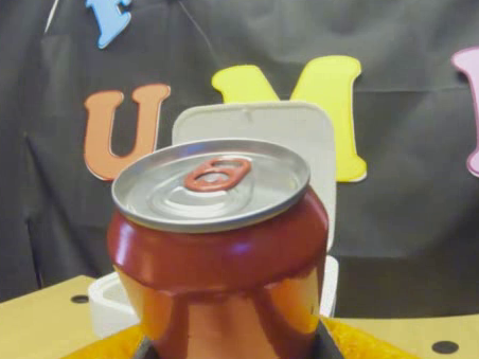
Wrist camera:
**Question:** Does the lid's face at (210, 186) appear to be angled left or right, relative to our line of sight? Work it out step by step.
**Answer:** Normal (right, down, forward): [-0.08, -0.85, -0.53]
Result: left

